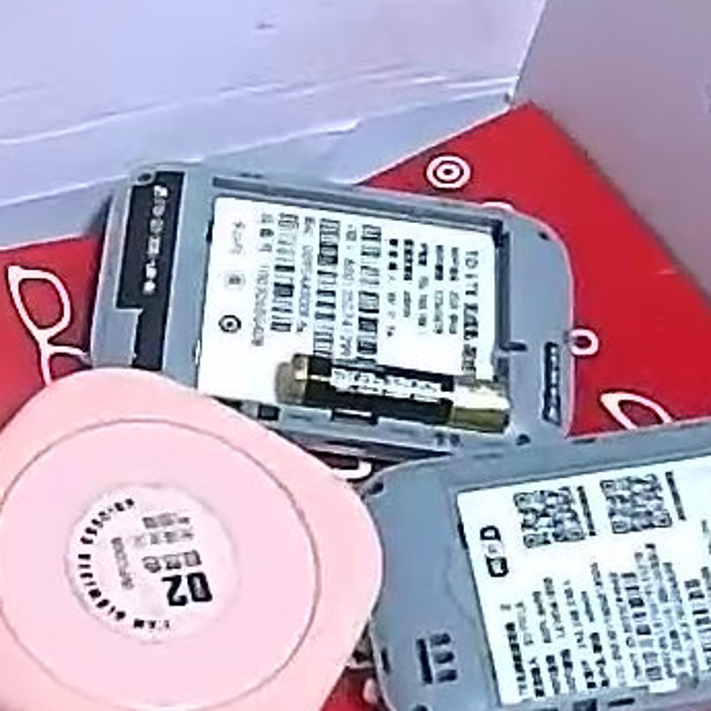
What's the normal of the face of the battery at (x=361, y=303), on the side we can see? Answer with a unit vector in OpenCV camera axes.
(0.17, -0.52, -0.84)
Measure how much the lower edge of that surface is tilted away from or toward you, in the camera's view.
toward by 34°
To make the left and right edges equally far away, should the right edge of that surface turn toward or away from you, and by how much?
turn it toward me by 12°
